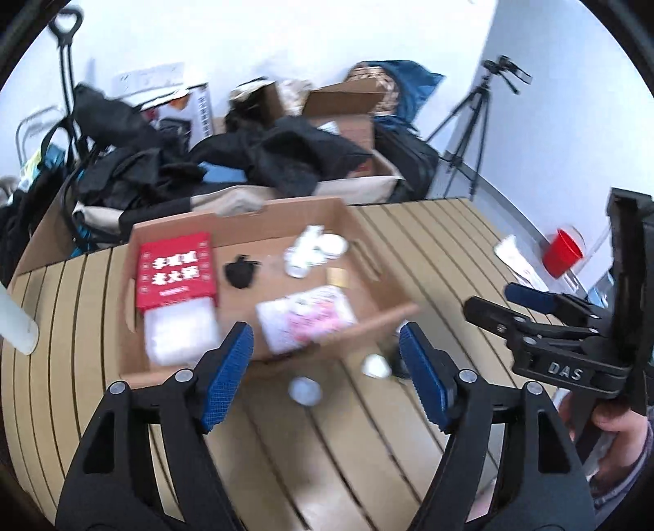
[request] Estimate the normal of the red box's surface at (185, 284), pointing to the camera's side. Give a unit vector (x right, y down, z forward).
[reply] (0.20, -0.64, -0.74)
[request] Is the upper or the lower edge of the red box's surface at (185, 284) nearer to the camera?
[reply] Lower.
